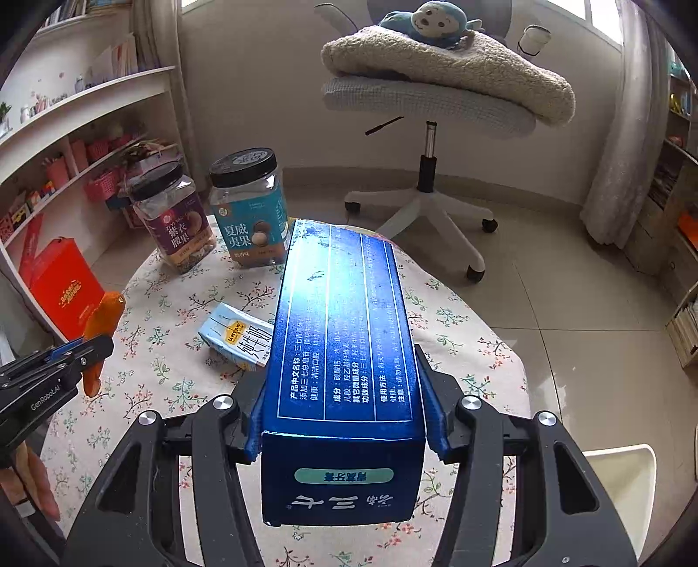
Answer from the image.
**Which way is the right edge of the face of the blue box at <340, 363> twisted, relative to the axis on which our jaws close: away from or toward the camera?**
away

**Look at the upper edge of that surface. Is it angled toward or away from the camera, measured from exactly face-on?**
away

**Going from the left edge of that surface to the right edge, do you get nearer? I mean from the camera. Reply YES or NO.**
NO

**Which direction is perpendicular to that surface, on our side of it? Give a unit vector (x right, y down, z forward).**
(0.18, -0.68, -0.71)

